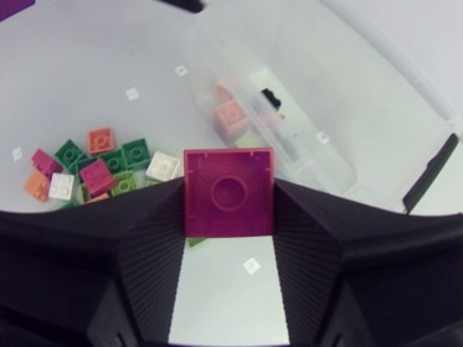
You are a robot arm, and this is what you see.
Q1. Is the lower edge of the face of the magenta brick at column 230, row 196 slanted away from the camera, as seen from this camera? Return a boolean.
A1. true

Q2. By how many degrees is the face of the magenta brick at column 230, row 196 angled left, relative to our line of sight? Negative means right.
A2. 1

